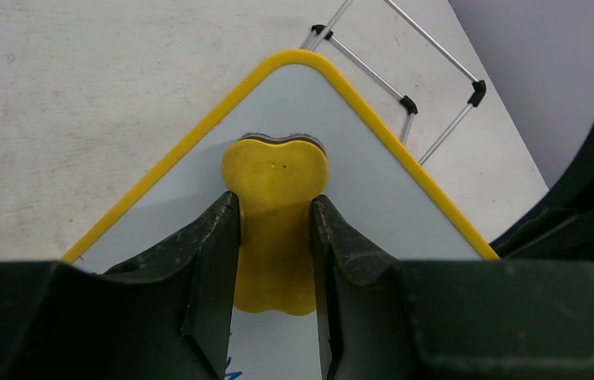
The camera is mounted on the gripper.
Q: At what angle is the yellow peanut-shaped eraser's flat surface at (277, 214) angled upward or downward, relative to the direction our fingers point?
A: 41 degrees up
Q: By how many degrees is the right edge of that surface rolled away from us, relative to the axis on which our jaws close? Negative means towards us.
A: 0
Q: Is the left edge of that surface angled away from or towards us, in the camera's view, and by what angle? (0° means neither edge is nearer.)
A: 3 degrees away
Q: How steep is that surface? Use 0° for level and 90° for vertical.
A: 44 degrees
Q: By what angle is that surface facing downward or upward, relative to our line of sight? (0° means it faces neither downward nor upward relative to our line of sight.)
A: 18 degrees down
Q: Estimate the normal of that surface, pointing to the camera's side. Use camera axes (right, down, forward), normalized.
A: x=0.01, y=0.25, z=-0.97
